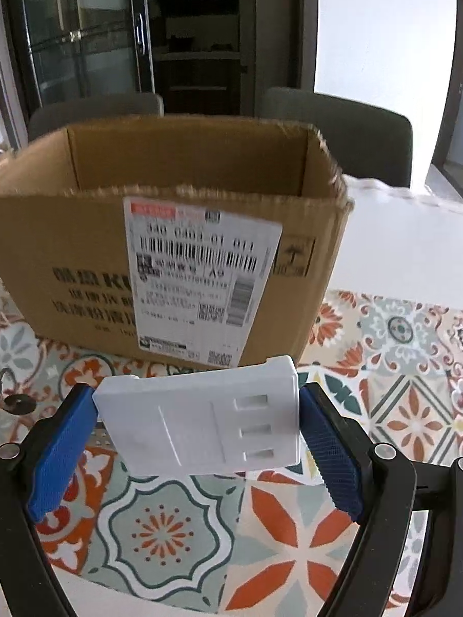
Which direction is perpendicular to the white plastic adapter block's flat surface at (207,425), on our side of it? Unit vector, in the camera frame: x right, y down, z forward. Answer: x=0.02, y=0.34, z=-0.94
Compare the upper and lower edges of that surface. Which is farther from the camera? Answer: lower
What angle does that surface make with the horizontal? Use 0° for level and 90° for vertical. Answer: 61 deg
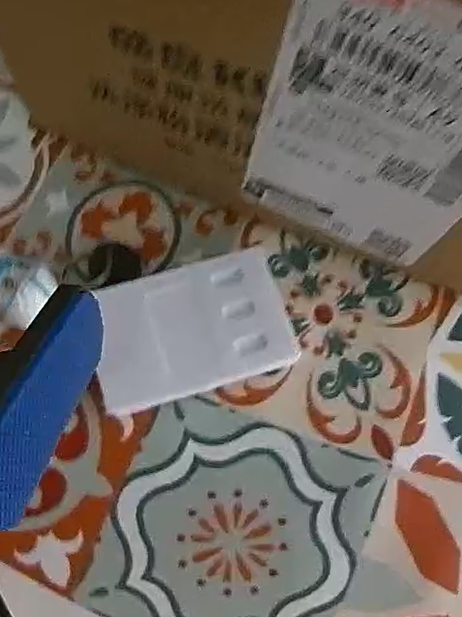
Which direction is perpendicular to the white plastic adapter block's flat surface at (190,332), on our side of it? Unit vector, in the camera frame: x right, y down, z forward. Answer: x=-0.02, y=-0.29, z=-0.96
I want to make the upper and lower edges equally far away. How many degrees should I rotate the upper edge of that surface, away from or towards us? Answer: turn it 14 deg towards us
